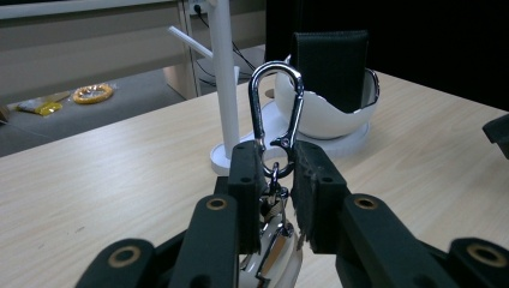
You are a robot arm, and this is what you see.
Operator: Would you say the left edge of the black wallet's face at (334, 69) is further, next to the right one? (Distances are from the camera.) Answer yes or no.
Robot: No
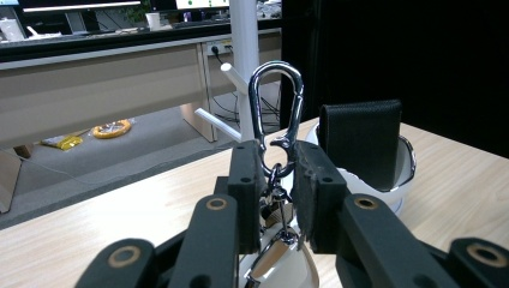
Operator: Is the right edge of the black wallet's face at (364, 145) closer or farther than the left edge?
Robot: Farther
